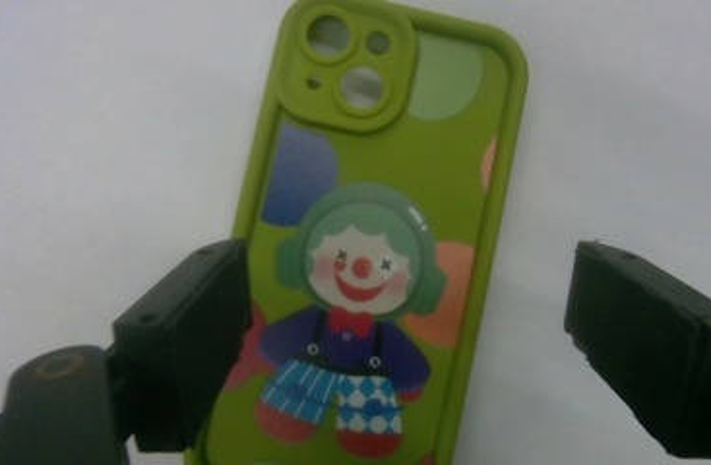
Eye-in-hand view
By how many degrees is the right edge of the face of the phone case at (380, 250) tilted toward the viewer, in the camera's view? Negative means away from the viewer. -3
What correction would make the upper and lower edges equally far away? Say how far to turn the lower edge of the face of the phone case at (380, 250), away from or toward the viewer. 0 degrees
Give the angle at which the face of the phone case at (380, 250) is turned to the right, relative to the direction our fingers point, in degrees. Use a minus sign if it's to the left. 1
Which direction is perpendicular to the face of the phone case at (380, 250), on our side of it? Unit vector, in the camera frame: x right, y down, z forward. (0.00, -0.05, -1.00)
